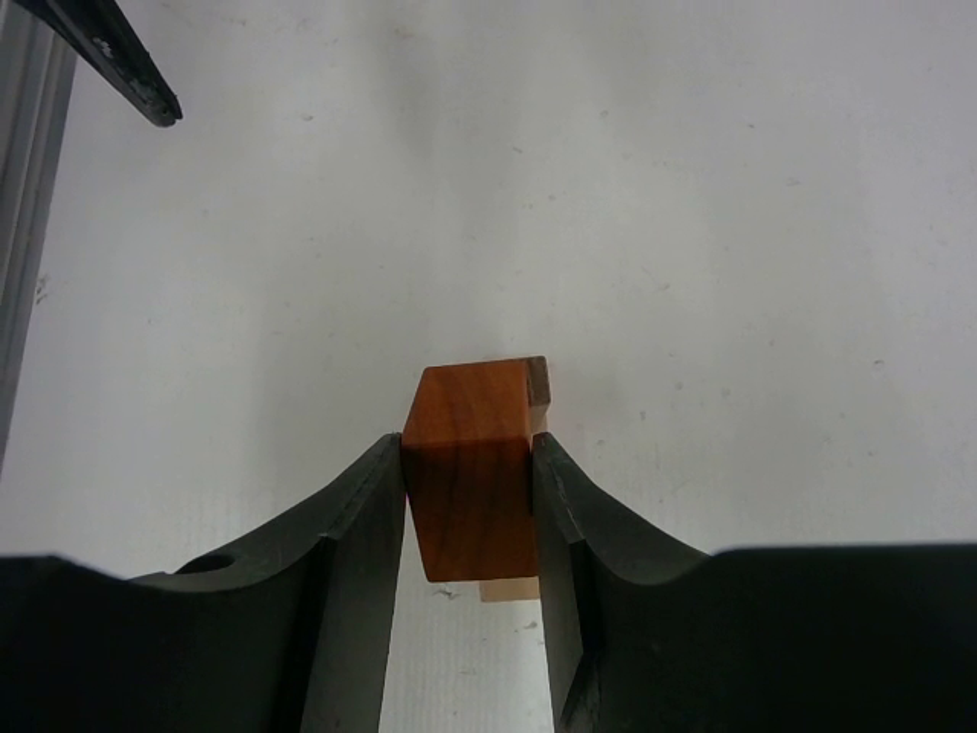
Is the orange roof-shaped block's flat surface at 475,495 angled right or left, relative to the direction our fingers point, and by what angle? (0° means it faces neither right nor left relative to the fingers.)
1 degree right.
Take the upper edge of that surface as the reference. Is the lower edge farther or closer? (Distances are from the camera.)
Farther.
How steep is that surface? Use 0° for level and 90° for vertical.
39 degrees.
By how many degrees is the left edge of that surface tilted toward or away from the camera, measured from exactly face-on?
0 degrees.
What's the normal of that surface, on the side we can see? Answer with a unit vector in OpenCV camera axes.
(0.01, 0.41, -0.91)
